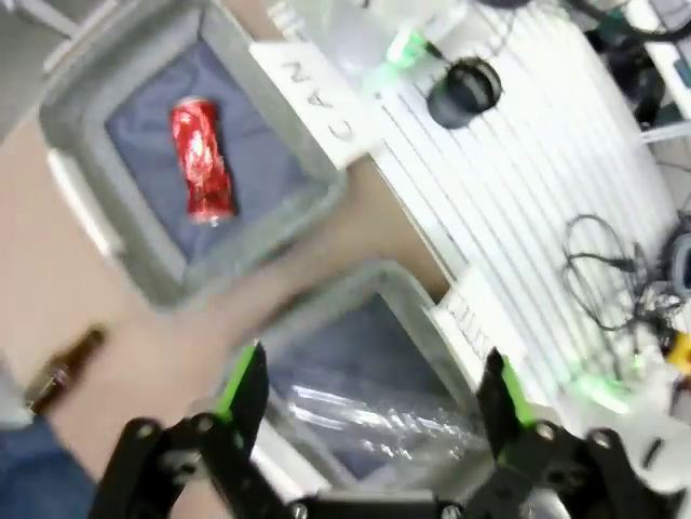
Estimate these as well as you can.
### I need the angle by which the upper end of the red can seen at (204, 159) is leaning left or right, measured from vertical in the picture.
12 degrees left.

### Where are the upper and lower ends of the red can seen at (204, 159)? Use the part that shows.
(191, 96) and (218, 222)

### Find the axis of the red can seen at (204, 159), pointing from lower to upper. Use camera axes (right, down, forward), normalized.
[-0.22, -0.96, -0.15]

